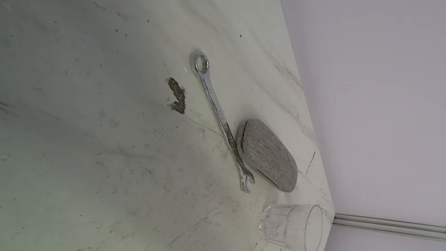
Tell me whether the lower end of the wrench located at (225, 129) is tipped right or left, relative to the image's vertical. Right.
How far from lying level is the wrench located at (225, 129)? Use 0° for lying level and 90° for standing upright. 0°.
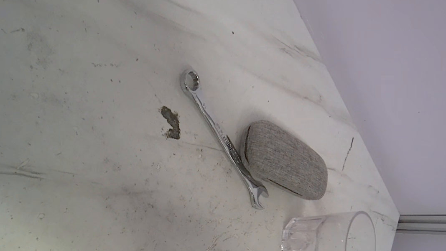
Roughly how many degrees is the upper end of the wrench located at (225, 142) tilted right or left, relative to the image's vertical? 32° left.
